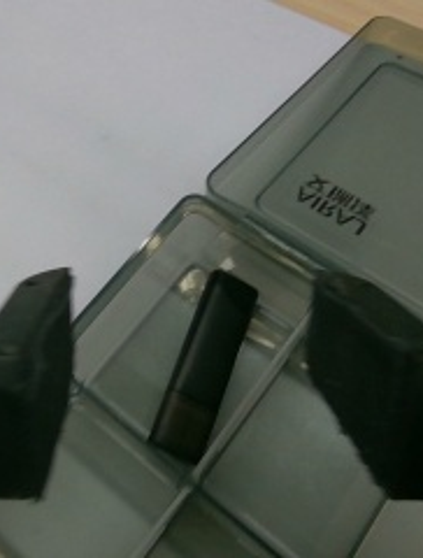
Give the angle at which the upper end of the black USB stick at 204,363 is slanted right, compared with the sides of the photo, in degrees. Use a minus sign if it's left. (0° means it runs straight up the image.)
19
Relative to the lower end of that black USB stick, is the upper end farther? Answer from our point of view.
Yes
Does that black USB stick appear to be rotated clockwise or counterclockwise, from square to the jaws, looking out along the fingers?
Clockwise
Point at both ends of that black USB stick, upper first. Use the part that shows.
235,275 and 171,454
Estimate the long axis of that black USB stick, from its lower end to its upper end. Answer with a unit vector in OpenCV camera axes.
[0.32, -0.87, 0.39]
